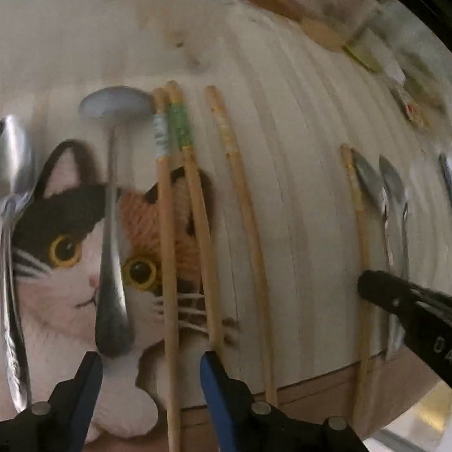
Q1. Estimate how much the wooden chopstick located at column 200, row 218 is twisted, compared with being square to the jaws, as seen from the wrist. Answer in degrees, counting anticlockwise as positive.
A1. 8

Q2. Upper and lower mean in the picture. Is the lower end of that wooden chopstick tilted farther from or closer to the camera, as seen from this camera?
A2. closer

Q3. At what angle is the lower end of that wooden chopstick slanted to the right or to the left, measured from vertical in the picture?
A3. right by 9°

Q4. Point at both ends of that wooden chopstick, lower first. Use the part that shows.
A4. column 217, row 360 and column 171, row 80

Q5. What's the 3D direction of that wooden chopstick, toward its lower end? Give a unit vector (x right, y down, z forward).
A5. x=0.15, y=0.98, z=-0.16

